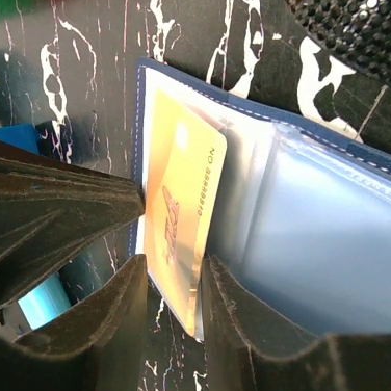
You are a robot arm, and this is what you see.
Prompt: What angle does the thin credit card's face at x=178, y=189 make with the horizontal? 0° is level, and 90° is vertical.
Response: 22°

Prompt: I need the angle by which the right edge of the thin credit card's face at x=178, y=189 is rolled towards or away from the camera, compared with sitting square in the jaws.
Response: 68° towards the camera

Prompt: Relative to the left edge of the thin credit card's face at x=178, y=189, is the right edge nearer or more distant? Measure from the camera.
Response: nearer

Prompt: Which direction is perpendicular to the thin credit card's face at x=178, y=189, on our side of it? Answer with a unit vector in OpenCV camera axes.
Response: (-0.91, 0.06, -0.41)

